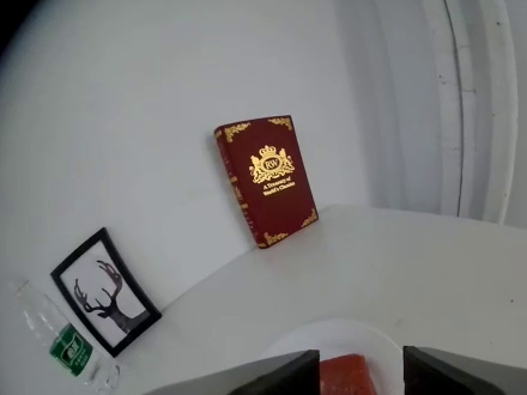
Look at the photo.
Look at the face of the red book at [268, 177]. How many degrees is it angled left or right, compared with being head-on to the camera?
23° right
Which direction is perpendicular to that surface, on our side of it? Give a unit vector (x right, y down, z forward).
x=0.36, y=-0.02, z=-0.93
